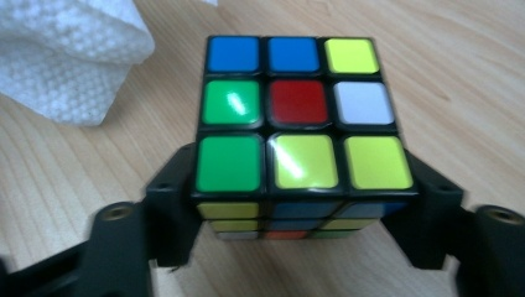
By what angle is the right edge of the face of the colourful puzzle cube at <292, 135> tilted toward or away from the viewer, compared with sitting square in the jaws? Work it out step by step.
Normal (right, down, forward): (0.03, -0.44, -0.90)
Line between the fingertips: (1.00, 0.01, 0.01)
Result: Away by 1 degree.
